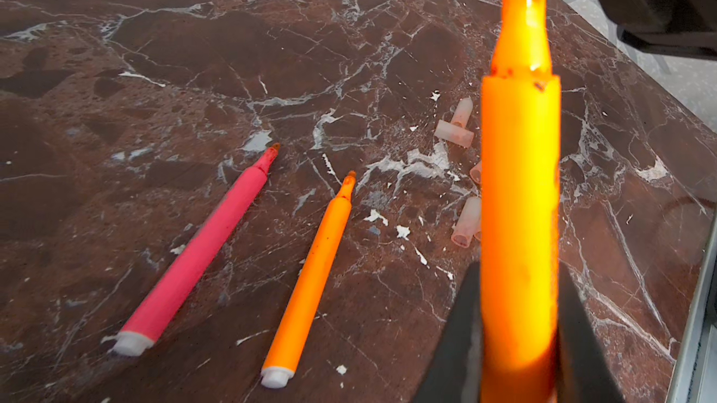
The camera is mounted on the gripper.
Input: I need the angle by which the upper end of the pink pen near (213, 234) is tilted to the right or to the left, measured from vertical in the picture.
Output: right by 36°
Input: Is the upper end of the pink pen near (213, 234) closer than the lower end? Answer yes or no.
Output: no
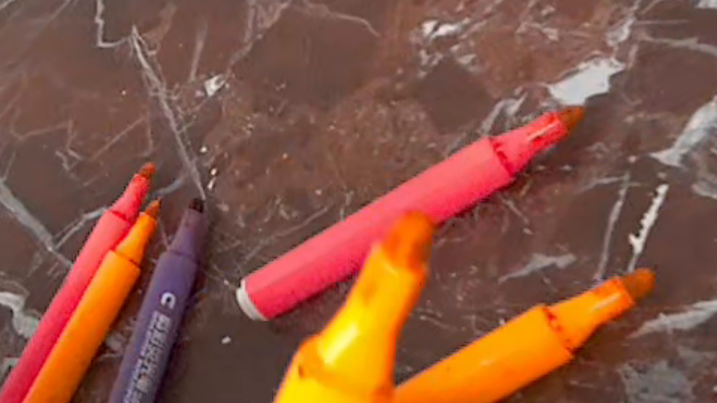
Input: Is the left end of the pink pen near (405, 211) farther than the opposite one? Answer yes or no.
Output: yes
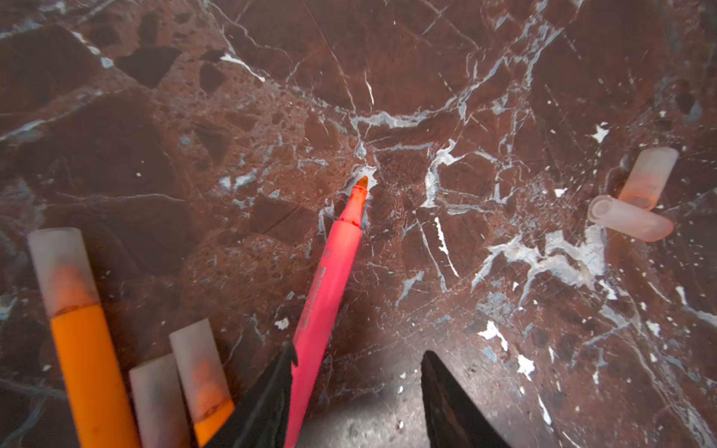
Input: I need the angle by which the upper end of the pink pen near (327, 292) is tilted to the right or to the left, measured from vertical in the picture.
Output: right by 17°
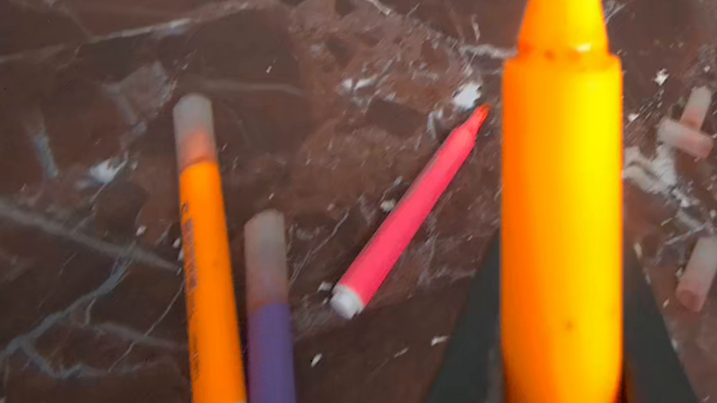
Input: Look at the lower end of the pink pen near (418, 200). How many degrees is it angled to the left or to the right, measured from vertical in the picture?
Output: left by 35°
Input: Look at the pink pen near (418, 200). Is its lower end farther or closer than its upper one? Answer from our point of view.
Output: closer
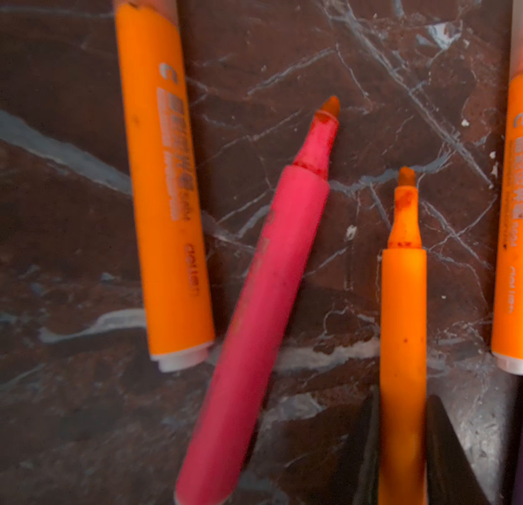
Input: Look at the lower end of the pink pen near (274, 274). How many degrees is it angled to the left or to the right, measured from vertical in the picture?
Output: left by 18°
